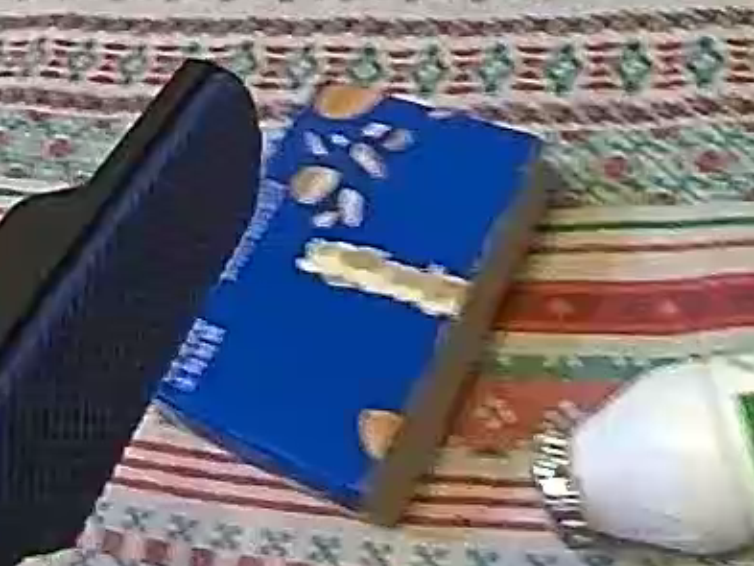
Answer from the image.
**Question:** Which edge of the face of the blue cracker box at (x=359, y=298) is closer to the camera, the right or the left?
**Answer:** the right edge

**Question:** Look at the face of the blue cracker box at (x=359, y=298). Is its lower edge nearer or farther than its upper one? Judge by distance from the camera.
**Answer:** nearer

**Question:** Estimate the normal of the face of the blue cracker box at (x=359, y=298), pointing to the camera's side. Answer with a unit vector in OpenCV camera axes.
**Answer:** x=-0.27, y=-0.46, z=-0.84

